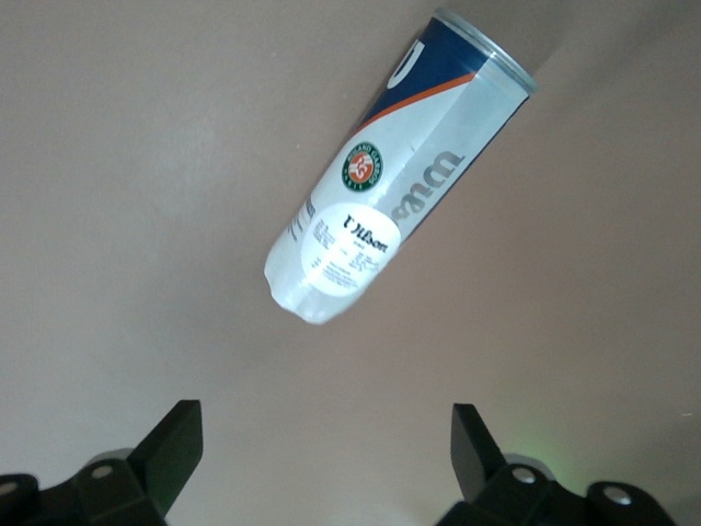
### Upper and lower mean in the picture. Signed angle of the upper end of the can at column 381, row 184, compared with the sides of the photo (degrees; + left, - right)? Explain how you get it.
Ends: upper column 487, row 37; lower column 289, row 312
Result: -36

